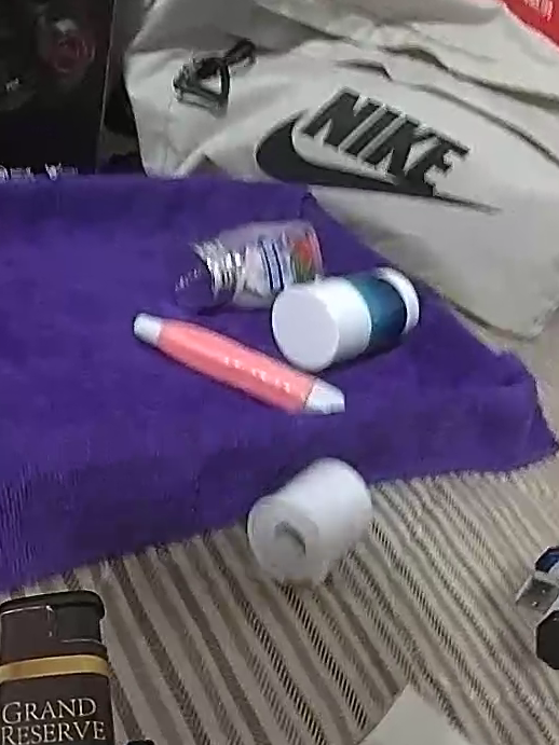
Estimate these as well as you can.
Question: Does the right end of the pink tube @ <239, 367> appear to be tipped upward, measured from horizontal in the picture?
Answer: No

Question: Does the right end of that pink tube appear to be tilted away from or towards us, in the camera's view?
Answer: Towards

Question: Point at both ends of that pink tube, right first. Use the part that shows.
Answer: <342, 414> and <133, 325>

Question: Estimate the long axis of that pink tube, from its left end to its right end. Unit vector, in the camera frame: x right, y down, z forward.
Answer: [0.92, 0.39, -0.10]

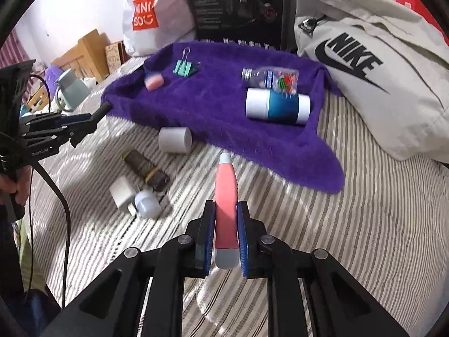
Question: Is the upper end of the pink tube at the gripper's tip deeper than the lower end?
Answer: Yes

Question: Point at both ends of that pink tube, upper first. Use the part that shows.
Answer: <225, 152> and <226, 269>

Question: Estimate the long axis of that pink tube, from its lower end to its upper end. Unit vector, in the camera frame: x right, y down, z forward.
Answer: [-0.01, -0.89, 0.46]

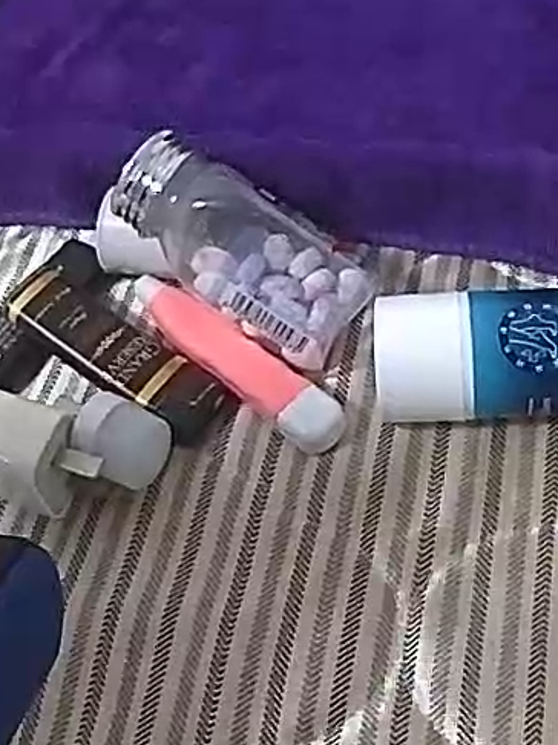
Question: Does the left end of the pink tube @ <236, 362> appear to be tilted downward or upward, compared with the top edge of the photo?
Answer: Up

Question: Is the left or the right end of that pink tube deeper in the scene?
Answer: Left

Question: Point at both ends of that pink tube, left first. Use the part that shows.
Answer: <137, 282> and <337, 440>

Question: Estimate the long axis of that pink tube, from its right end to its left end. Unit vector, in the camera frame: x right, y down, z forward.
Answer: [-0.68, -0.52, 0.51]

